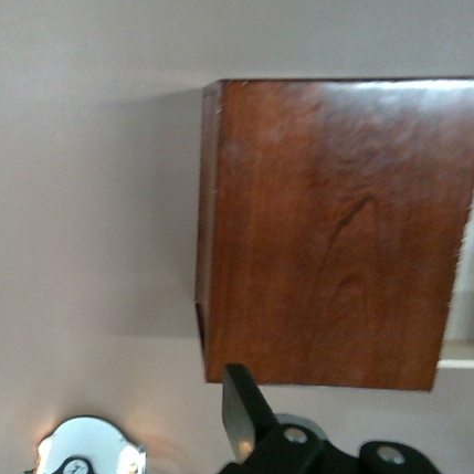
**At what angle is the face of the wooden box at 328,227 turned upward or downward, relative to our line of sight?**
down by 16 degrees

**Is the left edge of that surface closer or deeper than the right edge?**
closer

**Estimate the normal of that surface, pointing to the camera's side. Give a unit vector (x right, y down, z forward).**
x=0.15, y=0.29, z=-0.95

